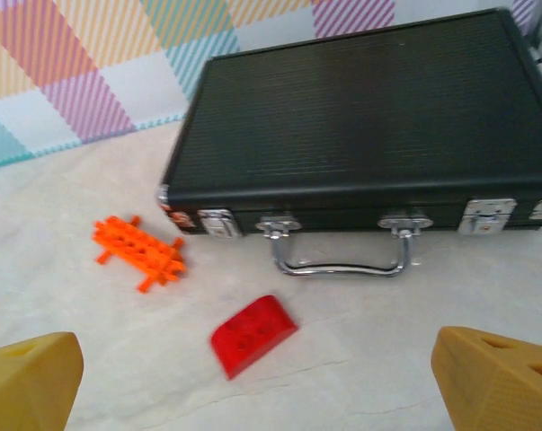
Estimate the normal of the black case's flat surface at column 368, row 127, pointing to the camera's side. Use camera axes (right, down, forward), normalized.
[-0.21, -0.56, -0.80]
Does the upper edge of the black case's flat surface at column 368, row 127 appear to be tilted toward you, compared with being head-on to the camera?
no
